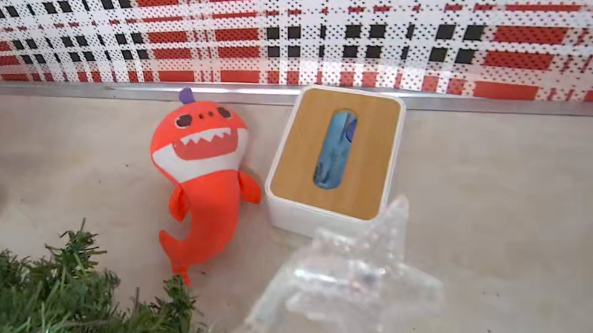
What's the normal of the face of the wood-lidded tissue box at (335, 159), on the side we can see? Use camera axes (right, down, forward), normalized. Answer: (0.02, -0.61, -0.79)
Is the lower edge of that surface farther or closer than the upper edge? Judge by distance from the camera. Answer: Closer
